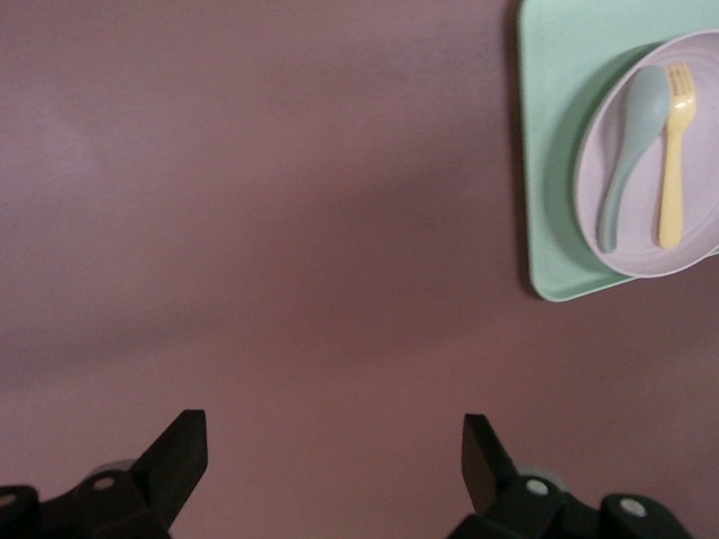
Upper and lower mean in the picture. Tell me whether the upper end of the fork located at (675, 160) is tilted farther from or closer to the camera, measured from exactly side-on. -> closer
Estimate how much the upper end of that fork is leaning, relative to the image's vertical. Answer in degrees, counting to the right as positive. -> 5
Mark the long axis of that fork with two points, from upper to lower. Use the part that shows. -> (684, 62) and (667, 248)
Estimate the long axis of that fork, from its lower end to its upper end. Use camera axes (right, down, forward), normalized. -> [-0.24, -0.87, -0.44]
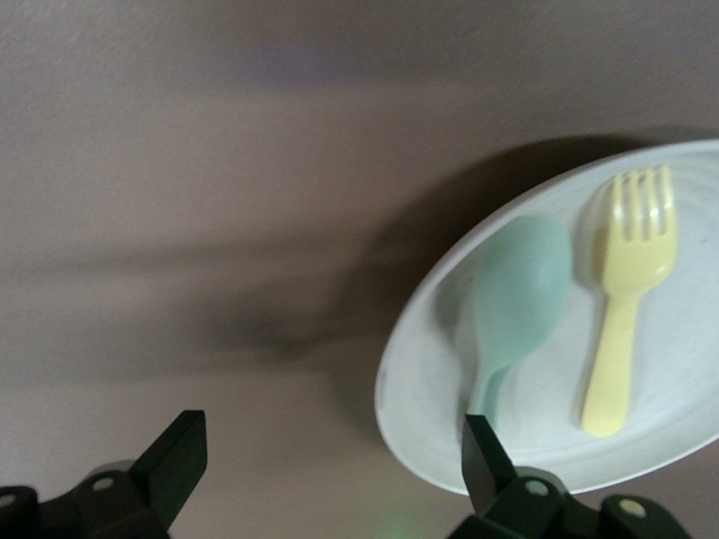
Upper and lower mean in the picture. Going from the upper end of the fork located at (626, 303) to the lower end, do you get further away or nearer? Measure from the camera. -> further away
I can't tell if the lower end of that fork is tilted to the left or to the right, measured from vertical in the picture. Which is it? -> left
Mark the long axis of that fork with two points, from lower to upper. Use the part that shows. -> (599, 436) and (653, 166)
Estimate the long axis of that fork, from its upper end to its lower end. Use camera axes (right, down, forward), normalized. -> [0.23, 0.77, 0.60]
